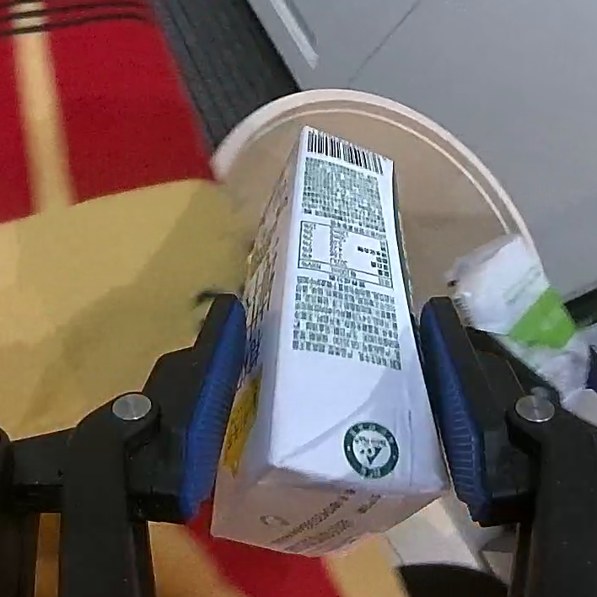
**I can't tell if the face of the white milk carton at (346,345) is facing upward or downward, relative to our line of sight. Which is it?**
up

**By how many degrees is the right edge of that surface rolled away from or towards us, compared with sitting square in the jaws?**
18 deg away

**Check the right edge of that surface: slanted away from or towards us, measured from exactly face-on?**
away

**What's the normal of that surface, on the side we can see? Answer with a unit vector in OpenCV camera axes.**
x=0.28, y=-0.61, z=-0.74

